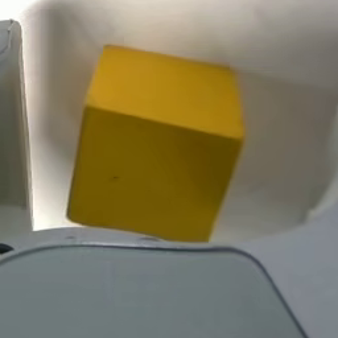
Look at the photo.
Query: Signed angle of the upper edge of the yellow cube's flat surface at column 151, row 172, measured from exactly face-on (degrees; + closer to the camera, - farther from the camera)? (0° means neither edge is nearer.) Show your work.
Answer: Normal (right, down, forward): x=-0.04, y=0.55, z=-0.83
Result: 34
